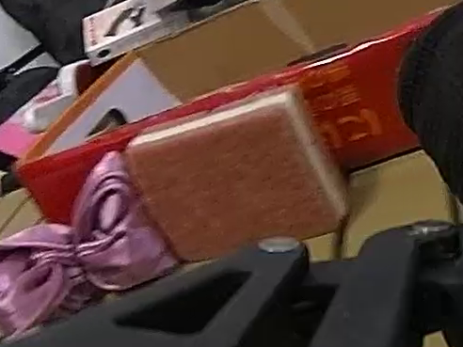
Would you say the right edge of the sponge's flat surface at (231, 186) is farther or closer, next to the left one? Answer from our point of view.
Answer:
closer
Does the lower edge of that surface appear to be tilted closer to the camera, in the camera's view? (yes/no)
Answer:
no
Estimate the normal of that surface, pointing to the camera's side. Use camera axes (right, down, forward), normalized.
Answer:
[-0.35, 0.48, -0.81]
